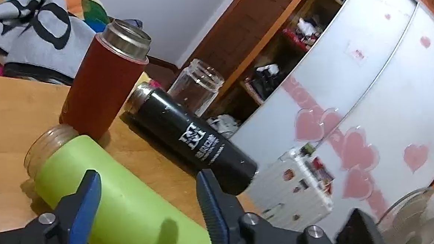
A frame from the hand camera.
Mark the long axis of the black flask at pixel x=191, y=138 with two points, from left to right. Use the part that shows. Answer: x=131, y=94 and x=250, y=182
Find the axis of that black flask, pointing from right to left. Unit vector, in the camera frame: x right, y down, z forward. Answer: (-0.79, -0.59, -0.16)
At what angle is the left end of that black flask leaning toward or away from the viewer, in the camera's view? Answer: toward by 7 deg
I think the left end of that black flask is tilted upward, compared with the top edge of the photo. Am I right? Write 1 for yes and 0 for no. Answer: 1
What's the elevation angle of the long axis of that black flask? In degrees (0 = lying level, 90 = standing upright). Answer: 0 deg
